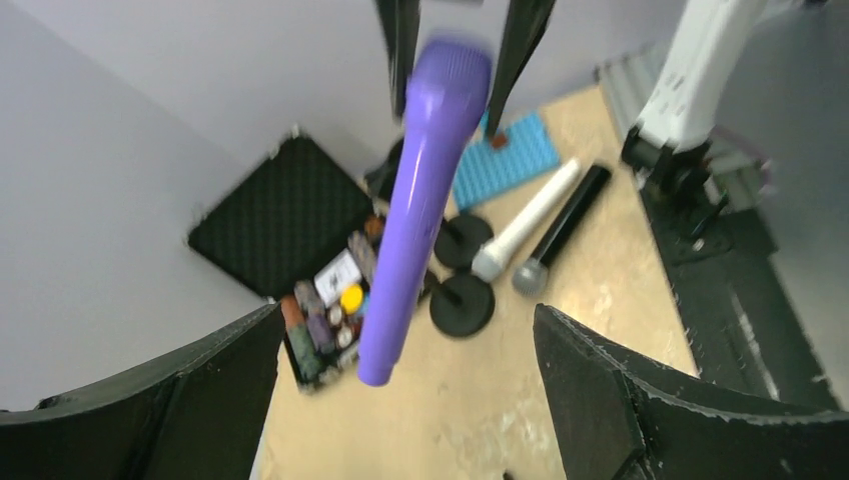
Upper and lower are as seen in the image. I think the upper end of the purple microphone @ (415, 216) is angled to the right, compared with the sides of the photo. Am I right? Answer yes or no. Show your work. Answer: Ends: upper (462, 40); lower (370, 385)
Result: yes
